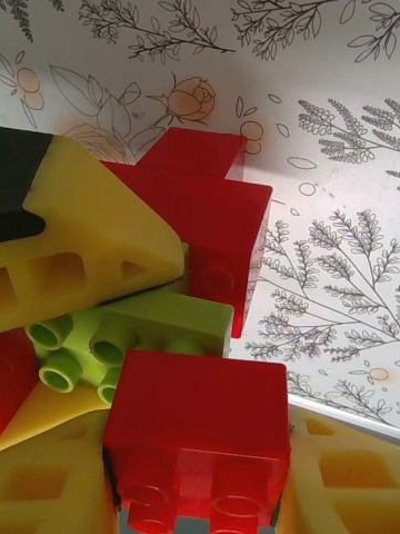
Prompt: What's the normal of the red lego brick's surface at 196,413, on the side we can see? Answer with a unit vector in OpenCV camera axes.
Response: (0.02, -0.71, -0.71)

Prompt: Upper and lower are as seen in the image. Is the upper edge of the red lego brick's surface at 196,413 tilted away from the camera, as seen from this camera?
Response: Yes.

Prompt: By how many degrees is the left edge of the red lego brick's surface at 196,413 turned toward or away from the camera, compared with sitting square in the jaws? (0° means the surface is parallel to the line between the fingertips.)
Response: 1° toward.

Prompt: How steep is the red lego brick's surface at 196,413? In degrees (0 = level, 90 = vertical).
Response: 83°.

